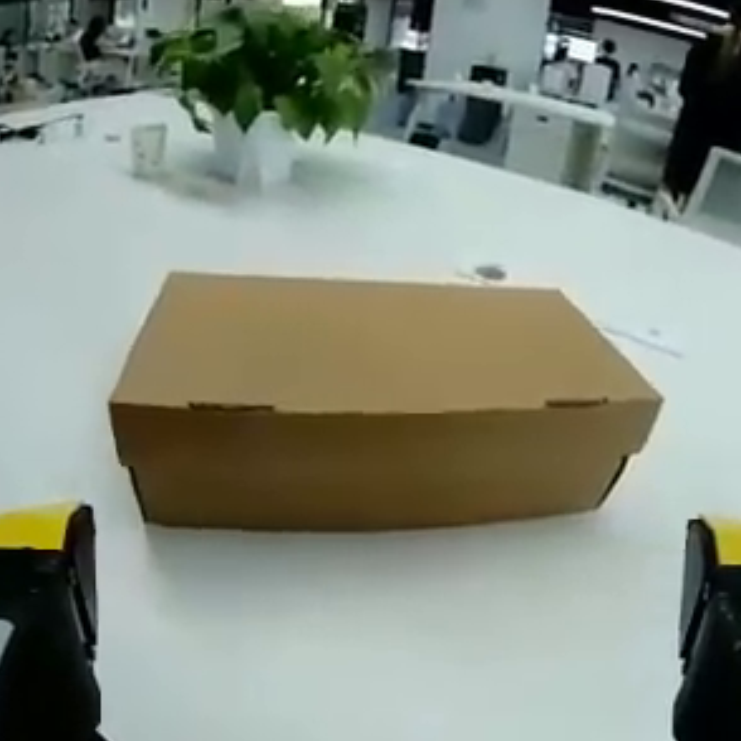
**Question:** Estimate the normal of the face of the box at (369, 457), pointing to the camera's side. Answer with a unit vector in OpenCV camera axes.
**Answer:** x=0.12, y=0.61, z=-0.78

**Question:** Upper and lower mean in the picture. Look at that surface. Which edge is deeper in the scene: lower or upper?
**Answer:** Lower.

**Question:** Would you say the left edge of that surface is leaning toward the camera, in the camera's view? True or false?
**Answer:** True.

